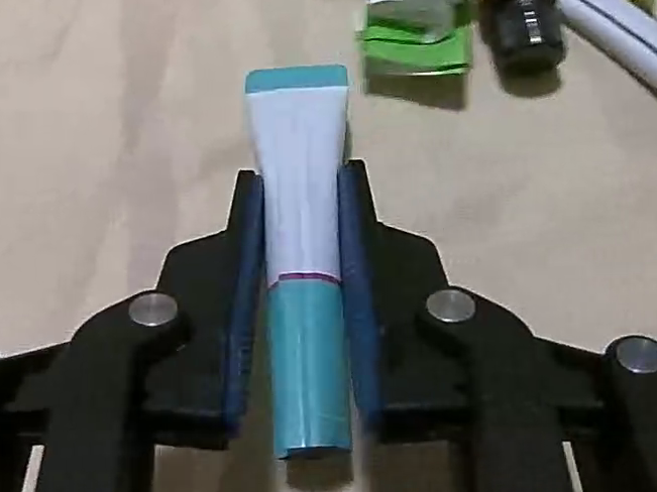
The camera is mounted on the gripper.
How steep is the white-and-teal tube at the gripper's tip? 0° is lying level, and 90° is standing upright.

7°

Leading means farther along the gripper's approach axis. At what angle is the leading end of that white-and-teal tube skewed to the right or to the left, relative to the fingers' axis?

left by 2°

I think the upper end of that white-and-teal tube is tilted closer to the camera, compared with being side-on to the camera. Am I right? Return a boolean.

false

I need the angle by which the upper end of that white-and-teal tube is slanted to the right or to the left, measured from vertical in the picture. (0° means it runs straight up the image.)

left by 3°

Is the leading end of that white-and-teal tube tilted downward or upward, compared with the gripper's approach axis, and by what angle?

up by 27°

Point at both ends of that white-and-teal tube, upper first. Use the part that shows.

(294,66) and (312,457)

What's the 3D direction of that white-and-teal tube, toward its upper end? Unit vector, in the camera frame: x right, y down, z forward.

(-0.06, -0.88, 0.48)

